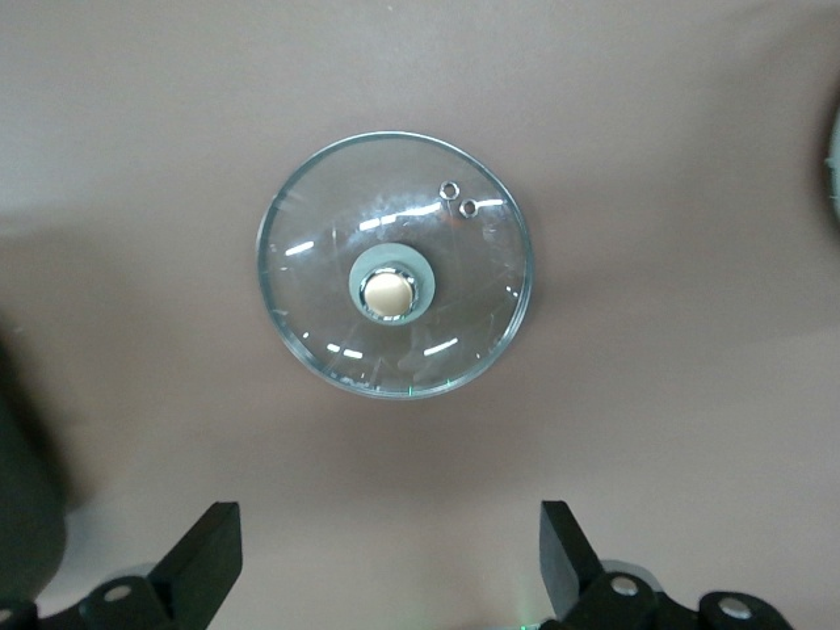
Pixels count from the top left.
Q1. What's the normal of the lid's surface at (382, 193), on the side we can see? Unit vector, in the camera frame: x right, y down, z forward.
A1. x=-0.04, y=0.35, z=-0.94

